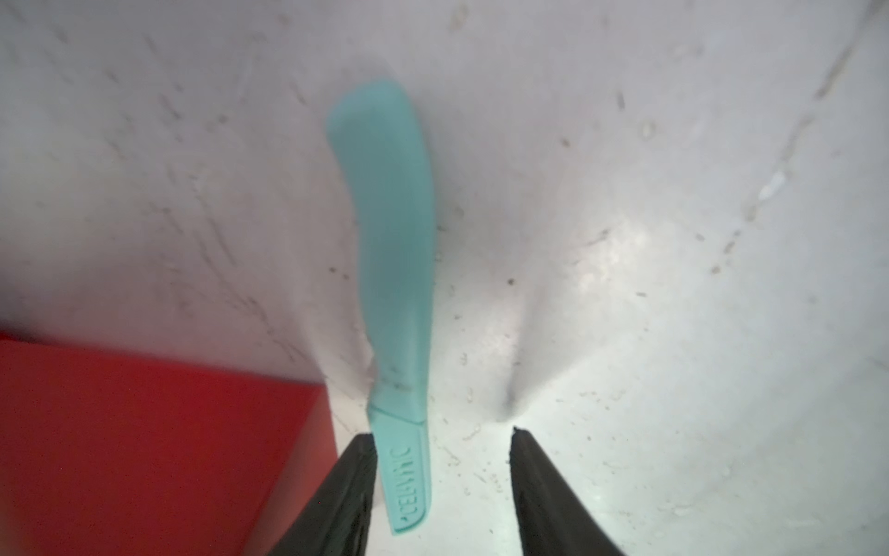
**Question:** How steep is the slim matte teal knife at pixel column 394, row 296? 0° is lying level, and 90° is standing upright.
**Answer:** 3 degrees

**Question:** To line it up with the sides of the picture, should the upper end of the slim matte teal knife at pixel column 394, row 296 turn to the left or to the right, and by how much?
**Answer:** Turn it to the right by 3 degrees

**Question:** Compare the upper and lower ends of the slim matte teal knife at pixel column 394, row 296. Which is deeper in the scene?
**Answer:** The lower end

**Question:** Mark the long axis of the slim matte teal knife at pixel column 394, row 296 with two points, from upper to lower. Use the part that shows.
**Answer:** column 381, row 80 and column 407, row 531

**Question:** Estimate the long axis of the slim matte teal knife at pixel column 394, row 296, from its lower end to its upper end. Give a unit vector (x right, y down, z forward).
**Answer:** x=0.02, y=-0.88, z=-0.48

